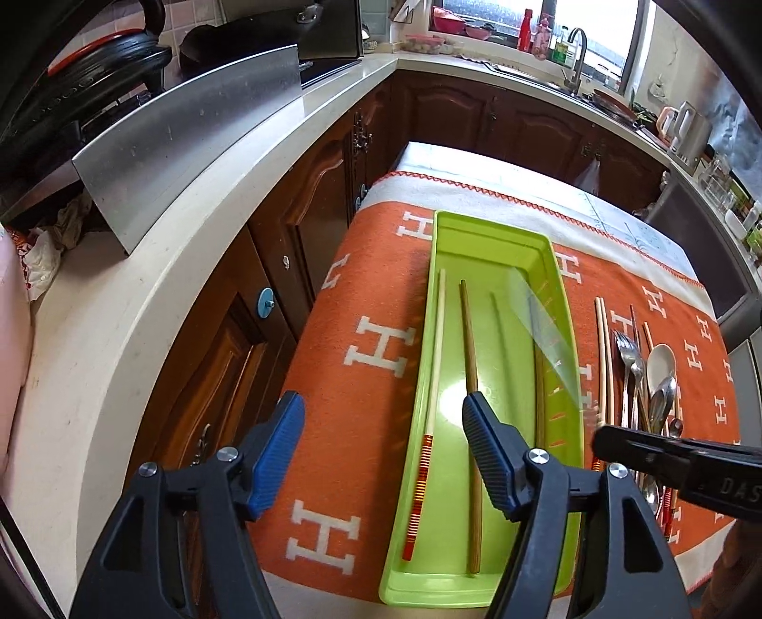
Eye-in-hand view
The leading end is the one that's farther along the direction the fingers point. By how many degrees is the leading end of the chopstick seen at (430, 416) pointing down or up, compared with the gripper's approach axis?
Up by 44°.

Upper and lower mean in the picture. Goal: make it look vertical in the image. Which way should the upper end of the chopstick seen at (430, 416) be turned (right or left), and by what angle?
Turn it left by 7°.

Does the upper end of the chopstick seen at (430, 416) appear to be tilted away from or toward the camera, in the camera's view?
Away.

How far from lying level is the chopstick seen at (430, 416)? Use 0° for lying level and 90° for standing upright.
1°.

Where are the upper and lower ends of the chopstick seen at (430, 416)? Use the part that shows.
(442, 268) and (407, 561)

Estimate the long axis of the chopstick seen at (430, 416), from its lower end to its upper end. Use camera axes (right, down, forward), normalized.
(0.17, -0.82, 0.55)

